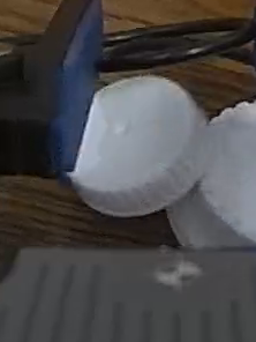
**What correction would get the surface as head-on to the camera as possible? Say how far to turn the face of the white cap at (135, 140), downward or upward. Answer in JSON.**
{"turn": "down", "degrees": 28}

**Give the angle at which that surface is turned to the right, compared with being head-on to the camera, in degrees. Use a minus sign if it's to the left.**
-4

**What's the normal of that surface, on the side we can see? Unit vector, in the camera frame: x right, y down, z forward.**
x=-0.07, y=-0.43, z=-0.90

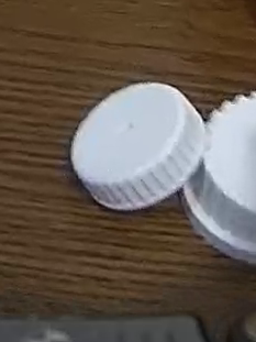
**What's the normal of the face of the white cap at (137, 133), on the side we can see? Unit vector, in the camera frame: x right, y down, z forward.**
x=-0.27, y=-0.57, z=-0.78

